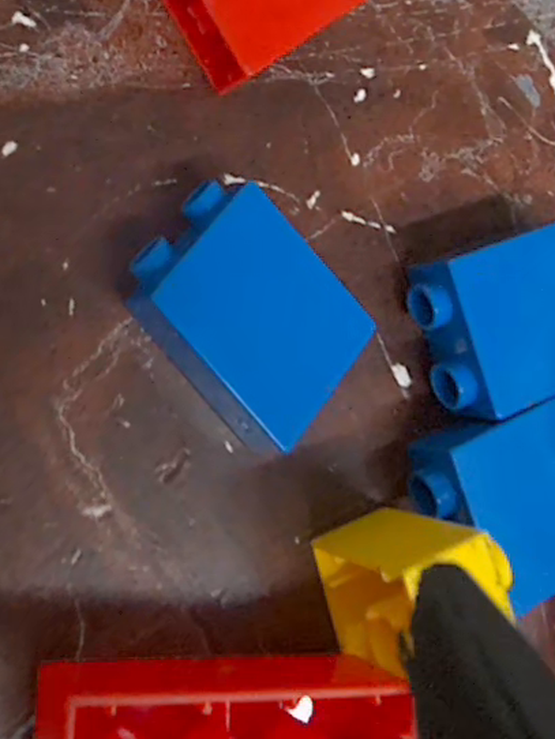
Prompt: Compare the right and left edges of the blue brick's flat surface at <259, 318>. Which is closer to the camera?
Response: the left edge

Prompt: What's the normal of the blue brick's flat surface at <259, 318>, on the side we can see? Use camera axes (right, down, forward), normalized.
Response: x=0.48, y=-0.01, z=-0.88

